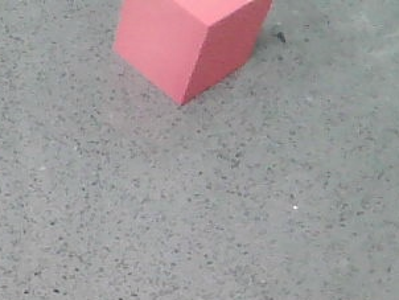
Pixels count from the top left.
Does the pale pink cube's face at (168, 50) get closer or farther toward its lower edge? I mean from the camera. farther
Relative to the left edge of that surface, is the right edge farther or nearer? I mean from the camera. nearer
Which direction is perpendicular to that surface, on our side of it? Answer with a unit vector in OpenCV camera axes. [-0.65, 0.45, -0.61]
